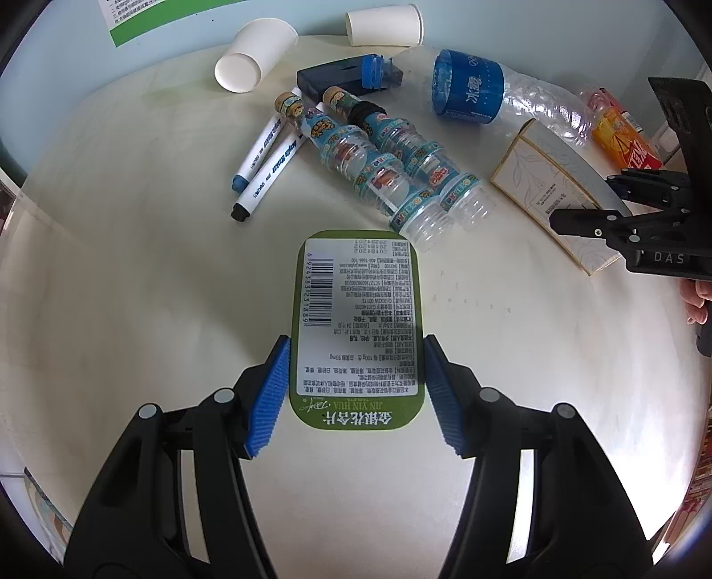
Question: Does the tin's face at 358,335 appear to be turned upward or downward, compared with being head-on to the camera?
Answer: Upward.

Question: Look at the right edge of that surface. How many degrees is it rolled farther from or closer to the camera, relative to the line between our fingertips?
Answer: 1° closer to the camera.

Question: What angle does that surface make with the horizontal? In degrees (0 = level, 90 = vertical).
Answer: 3°.

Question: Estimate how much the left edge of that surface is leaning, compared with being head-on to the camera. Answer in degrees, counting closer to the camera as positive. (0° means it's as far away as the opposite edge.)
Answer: 0

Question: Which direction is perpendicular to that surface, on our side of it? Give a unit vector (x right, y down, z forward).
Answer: (0.00, -0.34, -0.94)

